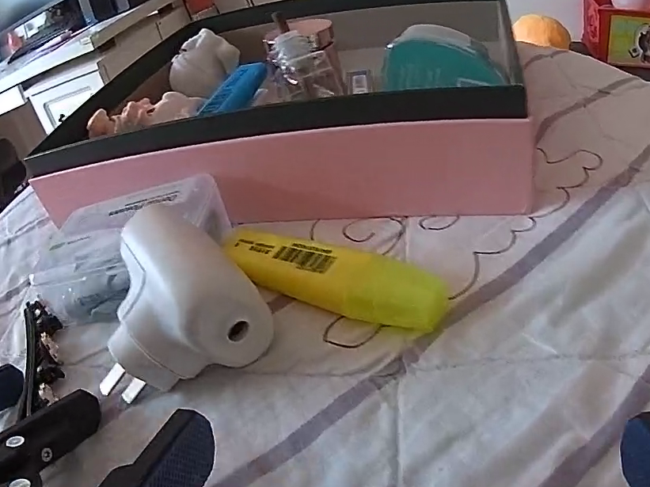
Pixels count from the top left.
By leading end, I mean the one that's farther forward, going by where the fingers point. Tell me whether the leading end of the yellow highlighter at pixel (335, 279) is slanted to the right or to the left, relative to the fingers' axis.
To the left.

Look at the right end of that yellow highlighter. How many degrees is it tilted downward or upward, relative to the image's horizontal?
15° downward.

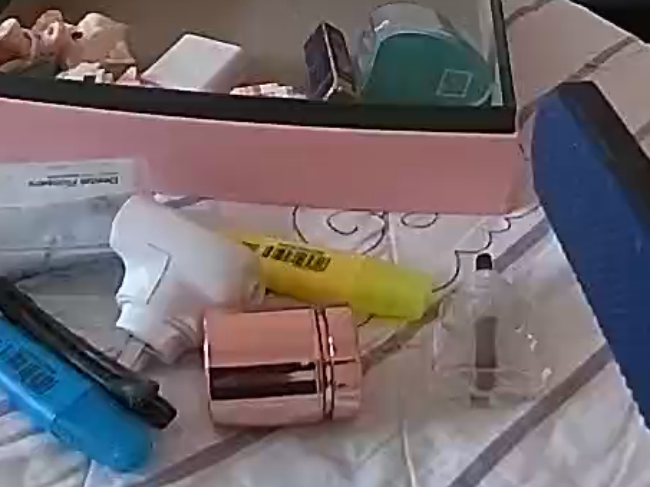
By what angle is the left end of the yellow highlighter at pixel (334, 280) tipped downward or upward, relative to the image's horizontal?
14° upward.

